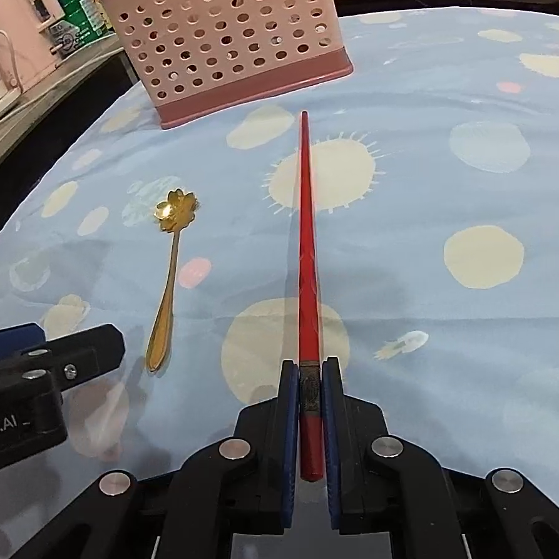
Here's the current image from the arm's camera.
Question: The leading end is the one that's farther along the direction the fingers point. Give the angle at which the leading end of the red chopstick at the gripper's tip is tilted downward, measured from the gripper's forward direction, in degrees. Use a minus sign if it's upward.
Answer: -30

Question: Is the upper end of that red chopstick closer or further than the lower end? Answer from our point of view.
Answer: further

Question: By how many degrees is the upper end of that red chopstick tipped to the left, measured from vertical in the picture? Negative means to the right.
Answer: 1

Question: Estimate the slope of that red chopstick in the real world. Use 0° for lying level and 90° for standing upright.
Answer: 6 degrees

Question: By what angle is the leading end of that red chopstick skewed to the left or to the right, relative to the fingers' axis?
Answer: 2 degrees left

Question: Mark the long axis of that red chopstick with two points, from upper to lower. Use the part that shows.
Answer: (304, 111) and (312, 481)

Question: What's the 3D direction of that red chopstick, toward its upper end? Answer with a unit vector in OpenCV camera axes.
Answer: (0.04, -0.71, 0.71)

